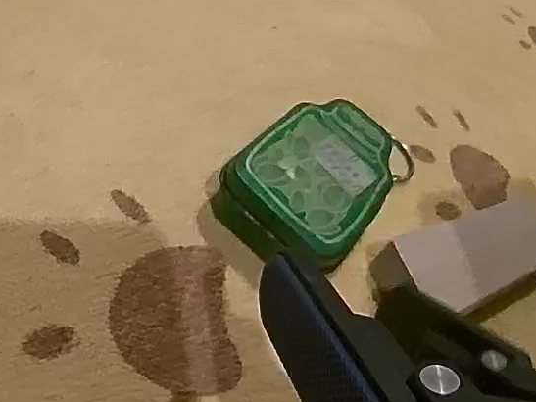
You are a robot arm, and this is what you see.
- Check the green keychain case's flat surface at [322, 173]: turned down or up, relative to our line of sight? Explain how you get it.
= Normal (right, down, forward): (0.43, -0.56, -0.70)
Result: up
